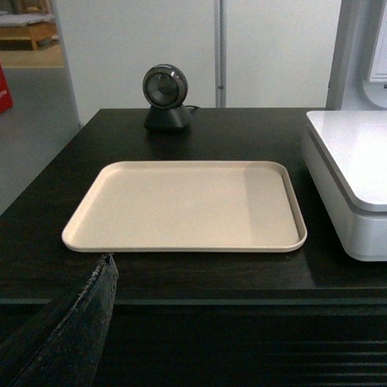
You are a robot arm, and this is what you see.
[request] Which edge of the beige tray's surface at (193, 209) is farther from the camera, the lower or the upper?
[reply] the upper edge
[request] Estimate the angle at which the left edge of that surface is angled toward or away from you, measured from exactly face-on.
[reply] away from me by 7 degrees
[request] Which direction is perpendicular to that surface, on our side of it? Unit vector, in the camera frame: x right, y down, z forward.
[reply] (-0.07, -0.84, -0.54)
